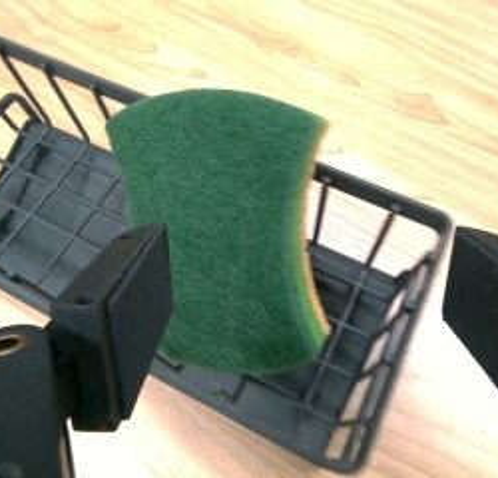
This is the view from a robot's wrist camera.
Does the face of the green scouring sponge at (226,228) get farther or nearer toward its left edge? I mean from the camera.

farther

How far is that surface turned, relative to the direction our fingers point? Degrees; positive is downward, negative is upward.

-6

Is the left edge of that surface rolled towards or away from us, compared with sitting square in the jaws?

away

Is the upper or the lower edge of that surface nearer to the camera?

upper

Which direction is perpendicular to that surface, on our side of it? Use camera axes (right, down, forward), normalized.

x=-0.31, y=0.20, z=-0.93

